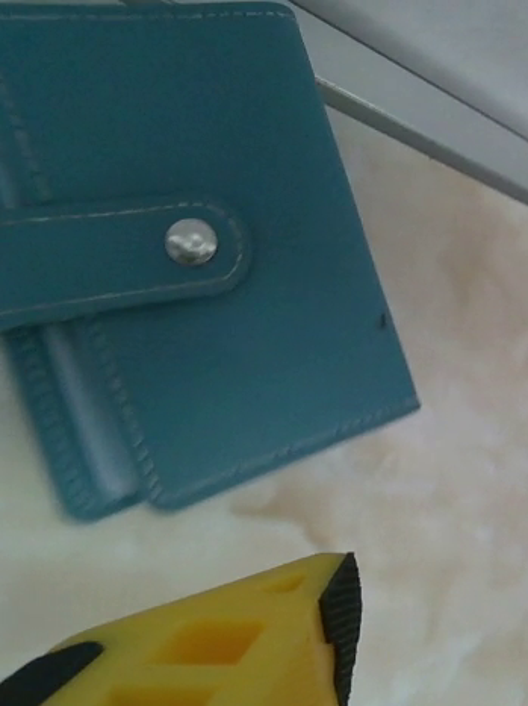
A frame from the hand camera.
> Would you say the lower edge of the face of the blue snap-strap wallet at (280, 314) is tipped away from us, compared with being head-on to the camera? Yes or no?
no
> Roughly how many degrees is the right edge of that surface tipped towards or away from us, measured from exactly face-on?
away by 16 deg
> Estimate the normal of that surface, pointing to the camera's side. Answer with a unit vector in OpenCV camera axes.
x=0.24, y=-0.10, z=-0.97
